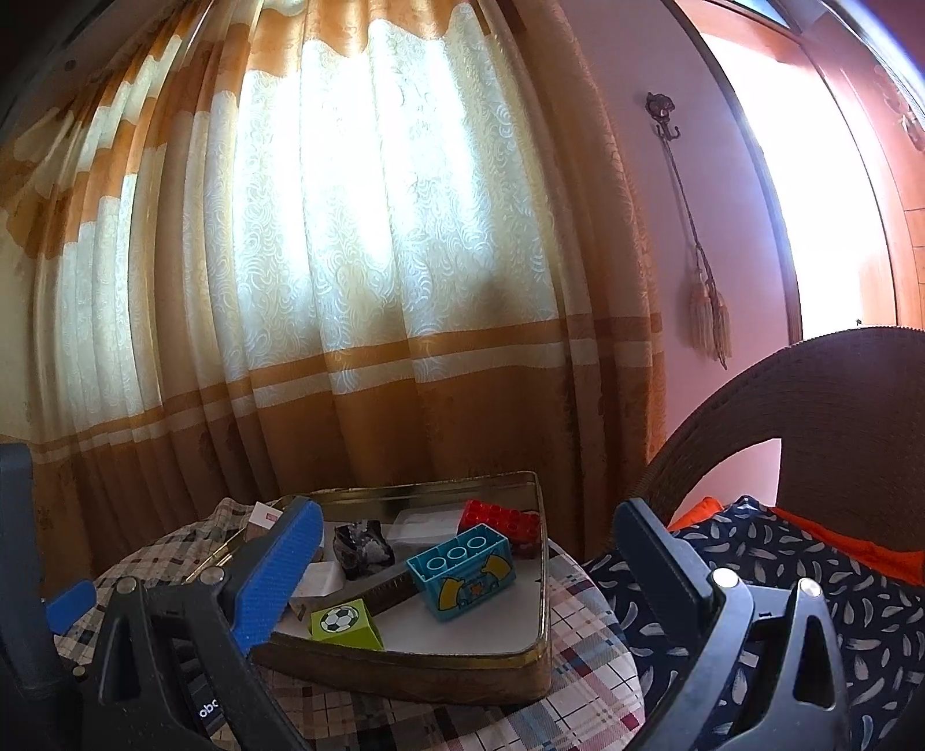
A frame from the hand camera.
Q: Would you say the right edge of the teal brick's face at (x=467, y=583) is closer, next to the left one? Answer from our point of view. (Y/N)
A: N
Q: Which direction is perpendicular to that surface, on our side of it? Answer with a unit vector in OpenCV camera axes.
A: x=0.45, y=0.01, z=-0.90
